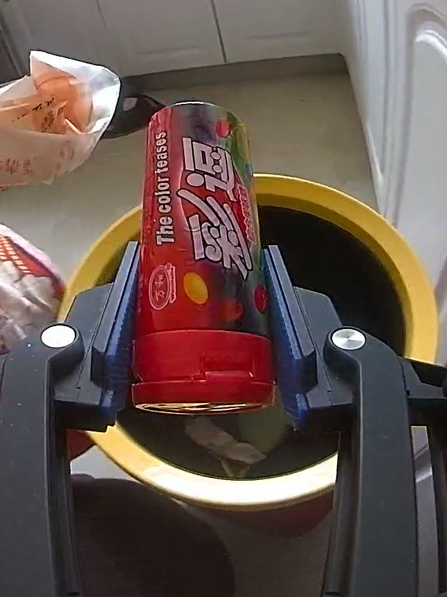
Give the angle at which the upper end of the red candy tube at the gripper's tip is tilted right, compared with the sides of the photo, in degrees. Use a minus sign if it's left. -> -1
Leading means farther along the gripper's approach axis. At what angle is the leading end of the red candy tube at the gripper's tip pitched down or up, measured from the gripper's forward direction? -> 37° up
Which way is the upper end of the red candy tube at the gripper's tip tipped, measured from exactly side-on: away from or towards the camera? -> away
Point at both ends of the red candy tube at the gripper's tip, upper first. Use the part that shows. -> (196, 103) and (203, 413)
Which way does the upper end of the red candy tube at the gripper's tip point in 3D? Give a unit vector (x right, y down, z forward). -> x=-0.05, y=-0.95, z=0.32
